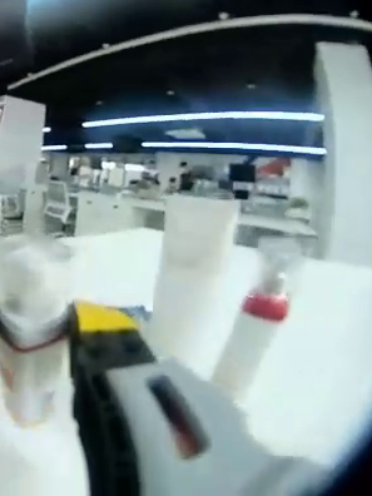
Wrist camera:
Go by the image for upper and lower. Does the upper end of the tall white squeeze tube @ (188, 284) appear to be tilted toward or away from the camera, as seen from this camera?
toward the camera
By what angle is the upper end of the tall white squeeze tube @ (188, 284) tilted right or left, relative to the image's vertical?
right by 13 degrees
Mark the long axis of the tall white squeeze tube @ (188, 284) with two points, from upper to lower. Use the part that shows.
(201, 196) and (163, 368)
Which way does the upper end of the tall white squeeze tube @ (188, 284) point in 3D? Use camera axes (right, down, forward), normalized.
x=0.13, y=-0.97, z=-0.20
